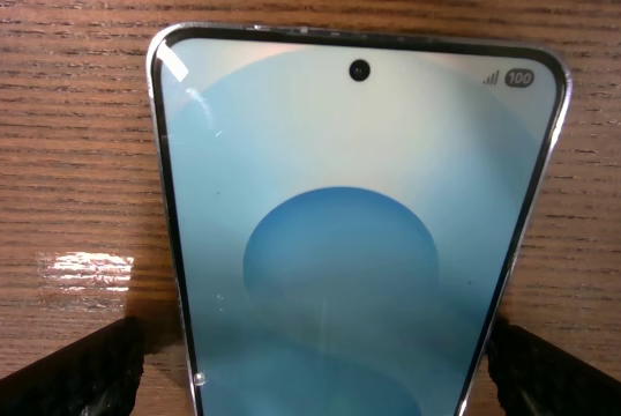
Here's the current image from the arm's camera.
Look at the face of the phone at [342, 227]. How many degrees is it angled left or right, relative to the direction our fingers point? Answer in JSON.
{"direction": "right", "degrees": 1}
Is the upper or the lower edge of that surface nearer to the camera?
The upper edge.
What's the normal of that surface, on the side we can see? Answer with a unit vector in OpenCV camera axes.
[-0.03, 0.41, -0.91]
